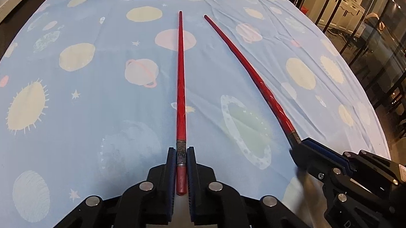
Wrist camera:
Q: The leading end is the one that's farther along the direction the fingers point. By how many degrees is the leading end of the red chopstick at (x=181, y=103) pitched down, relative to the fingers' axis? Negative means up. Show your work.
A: Ends: upper (x=180, y=11); lower (x=181, y=195)
Axis, lower to upper (right, down, forward): (-0.07, -0.86, 0.51)
Fingers: (-0.13, -0.30, 0.94)
Result: -41
